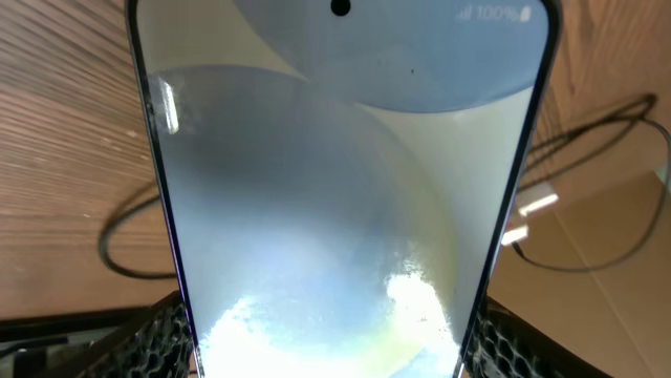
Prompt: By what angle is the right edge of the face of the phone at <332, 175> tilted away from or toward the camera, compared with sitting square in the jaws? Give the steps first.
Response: Normal (right, down, forward): [-0.05, 0.40, -0.92]
Line between the fingertips: [1.00, 0.01, 0.00]
Result: 3 degrees toward

